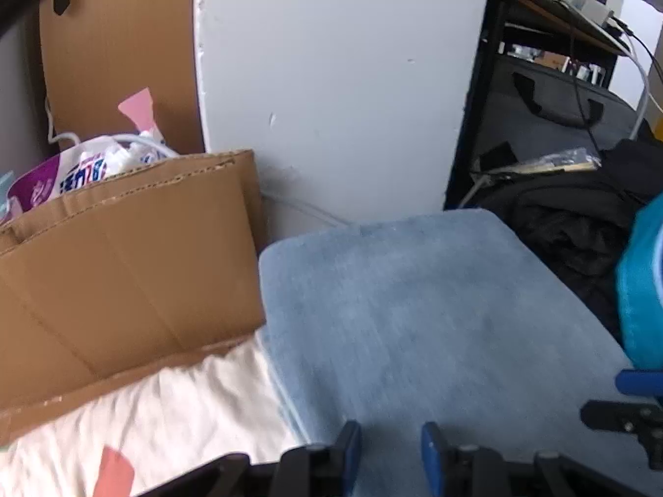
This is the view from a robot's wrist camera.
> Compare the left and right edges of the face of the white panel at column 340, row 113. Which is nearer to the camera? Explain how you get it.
Normal (right, down, forward): [0.29, 0.55, -0.78]
Result: The left edge
